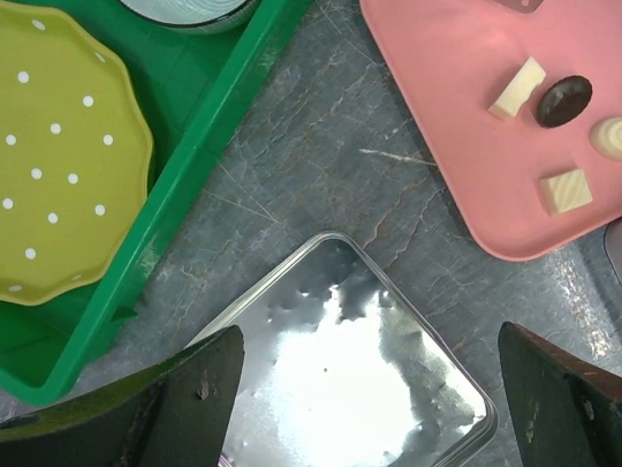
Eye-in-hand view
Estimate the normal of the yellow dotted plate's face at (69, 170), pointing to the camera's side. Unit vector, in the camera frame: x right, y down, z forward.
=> x=-0.20, y=-0.01, z=-0.98
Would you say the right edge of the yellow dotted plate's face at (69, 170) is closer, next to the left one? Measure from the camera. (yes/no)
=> yes
